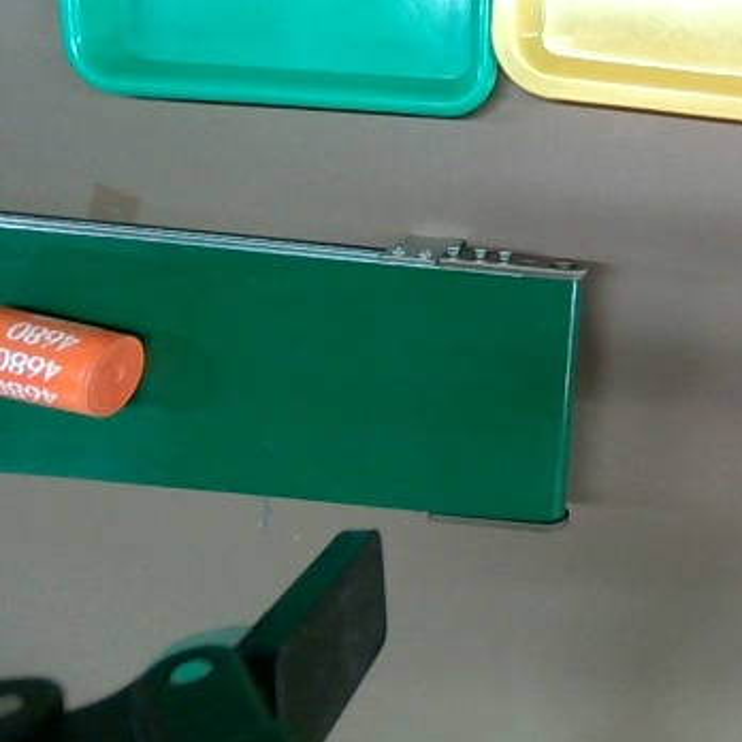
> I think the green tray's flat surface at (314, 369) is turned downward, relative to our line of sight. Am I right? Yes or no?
yes
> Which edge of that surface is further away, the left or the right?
the left edge
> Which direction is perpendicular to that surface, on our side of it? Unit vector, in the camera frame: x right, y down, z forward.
(-0.34, 0.33, -0.88)
